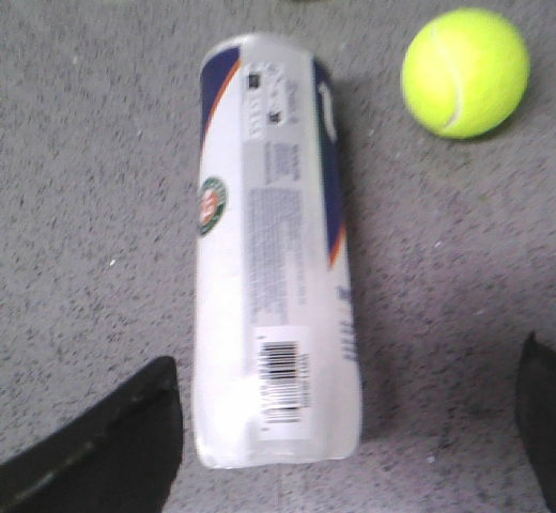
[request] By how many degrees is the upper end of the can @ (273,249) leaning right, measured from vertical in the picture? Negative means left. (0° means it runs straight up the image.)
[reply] 0
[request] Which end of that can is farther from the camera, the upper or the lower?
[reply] The upper end
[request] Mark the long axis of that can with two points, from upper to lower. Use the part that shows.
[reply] (272,34) and (272,465)
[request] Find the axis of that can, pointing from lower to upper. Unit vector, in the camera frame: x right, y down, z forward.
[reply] x=0.00, y=-0.95, z=0.33
